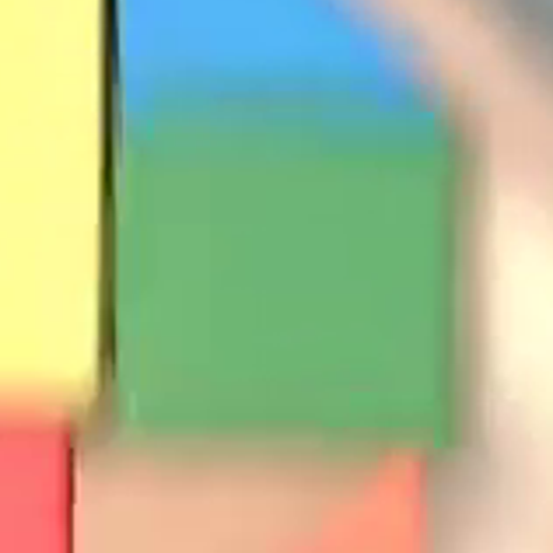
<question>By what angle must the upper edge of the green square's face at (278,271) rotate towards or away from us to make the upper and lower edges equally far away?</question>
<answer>Turn it towards us by 7°</answer>
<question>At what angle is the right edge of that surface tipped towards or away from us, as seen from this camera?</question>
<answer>Towards us by 1°</answer>
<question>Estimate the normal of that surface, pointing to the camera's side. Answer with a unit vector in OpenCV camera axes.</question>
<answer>x=-0.02, y=-0.12, z=-0.99</answer>
